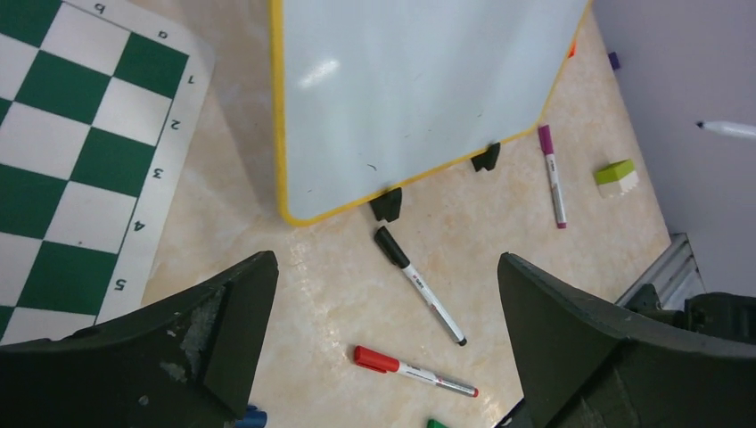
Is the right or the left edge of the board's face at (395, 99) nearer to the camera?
Left.
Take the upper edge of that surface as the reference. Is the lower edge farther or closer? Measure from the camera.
Farther.
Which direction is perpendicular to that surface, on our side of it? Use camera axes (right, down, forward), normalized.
x=0.65, y=0.56, z=-0.52
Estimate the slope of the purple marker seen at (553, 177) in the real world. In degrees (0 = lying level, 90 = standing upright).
0 deg.
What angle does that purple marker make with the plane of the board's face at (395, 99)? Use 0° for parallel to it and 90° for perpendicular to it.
44 deg.
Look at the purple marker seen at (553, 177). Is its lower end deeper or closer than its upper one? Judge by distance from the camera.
Closer.
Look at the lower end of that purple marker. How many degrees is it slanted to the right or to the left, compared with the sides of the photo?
11 deg right.
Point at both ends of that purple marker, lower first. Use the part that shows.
(563, 228) and (543, 125)
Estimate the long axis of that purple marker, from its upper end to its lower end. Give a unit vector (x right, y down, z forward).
x=0.13, y=0.98, z=-0.12
